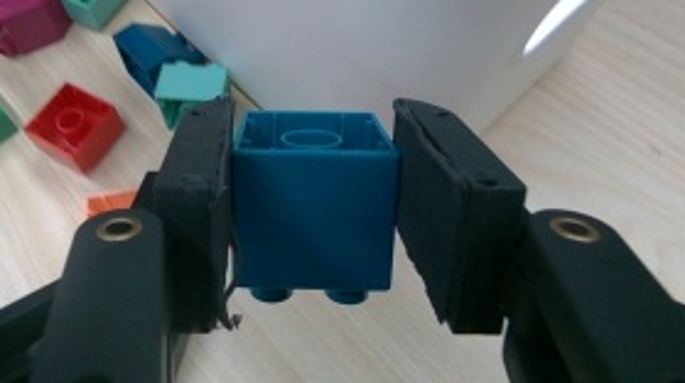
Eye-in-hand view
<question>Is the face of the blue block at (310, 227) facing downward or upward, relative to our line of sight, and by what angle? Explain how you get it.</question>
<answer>Normal (right, down, forward): x=0.11, y=0.35, z=-0.93
Result: Down by 24 degrees.</answer>
